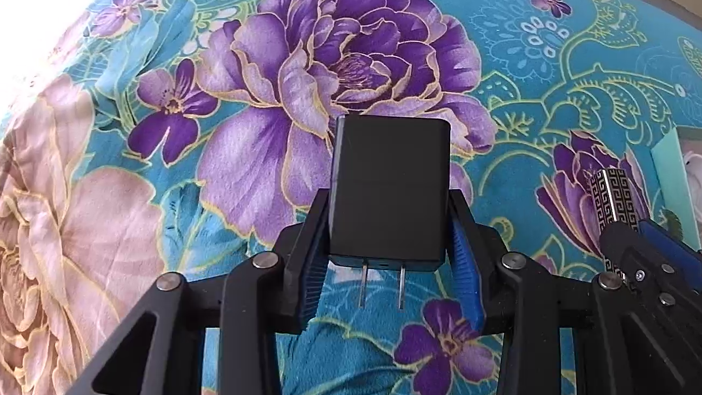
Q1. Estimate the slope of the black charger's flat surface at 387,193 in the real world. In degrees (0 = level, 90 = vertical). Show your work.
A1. Normal (right, down, forward): [-0.11, -0.23, -0.97]
Up: [-0.02, -0.35, -0.94]
Result: 9 degrees.

